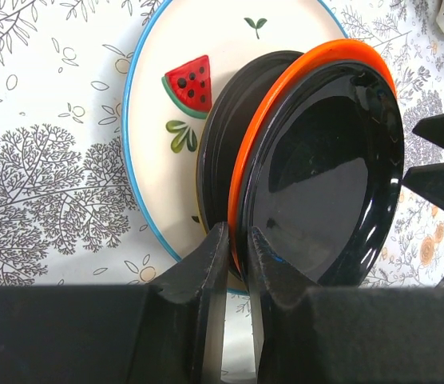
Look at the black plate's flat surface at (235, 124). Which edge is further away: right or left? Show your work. Normal (right, down, forward): x=0.60, y=0.17, z=-0.78
Result: The right edge.
